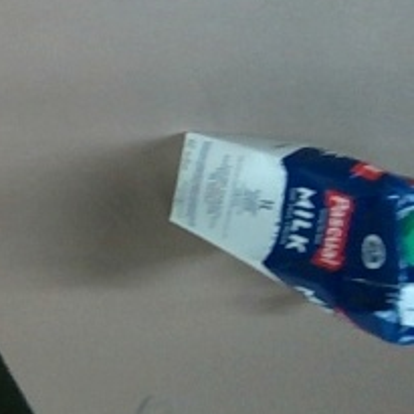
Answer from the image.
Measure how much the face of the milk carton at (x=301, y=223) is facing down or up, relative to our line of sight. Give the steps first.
Normal (right, down, forward): (-0.81, -0.03, -0.58)
Result: 2 degrees up

